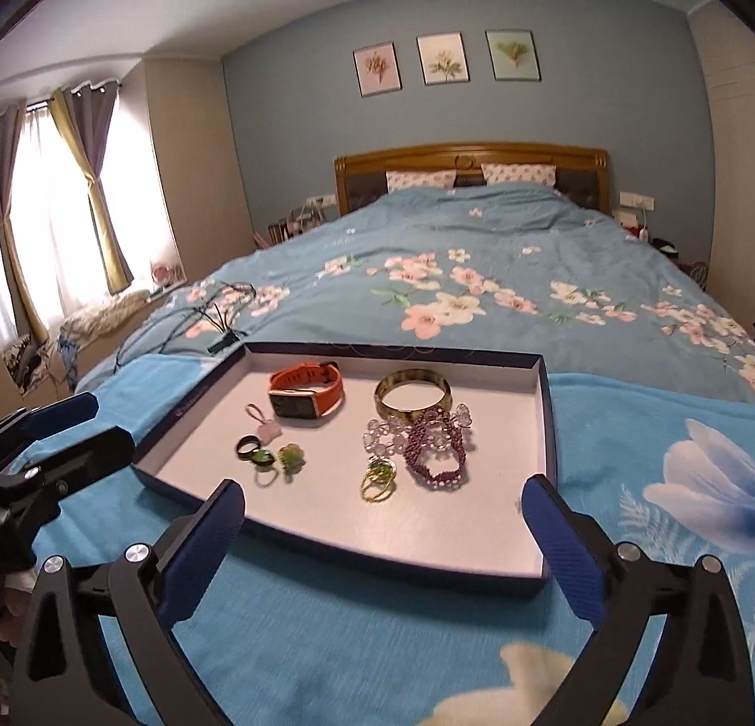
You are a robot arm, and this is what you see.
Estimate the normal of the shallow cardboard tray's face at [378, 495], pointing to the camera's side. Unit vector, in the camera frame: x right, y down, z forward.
[-0.14, -0.84, -0.53]
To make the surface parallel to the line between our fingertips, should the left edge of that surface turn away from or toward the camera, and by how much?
Turn it 8 deg toward the camera.
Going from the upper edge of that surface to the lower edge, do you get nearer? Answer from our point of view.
Yes.
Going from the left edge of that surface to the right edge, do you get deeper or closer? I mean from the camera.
Closer.
